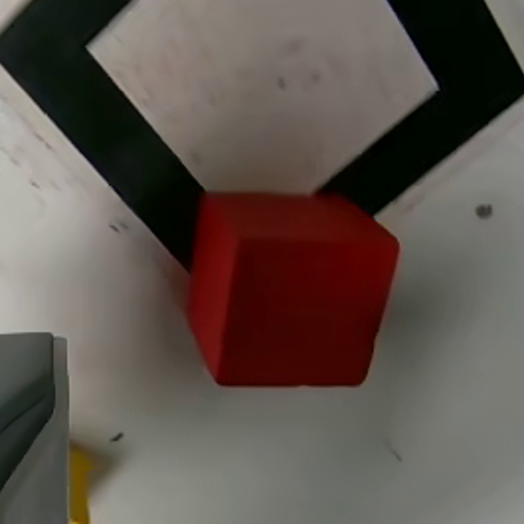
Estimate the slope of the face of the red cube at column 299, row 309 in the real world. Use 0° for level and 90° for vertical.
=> 1 degree
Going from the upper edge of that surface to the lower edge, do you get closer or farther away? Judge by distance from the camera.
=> farther away
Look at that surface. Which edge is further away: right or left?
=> the right edge
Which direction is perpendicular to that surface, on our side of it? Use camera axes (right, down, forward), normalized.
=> [0.29, 0.33, -0.90]
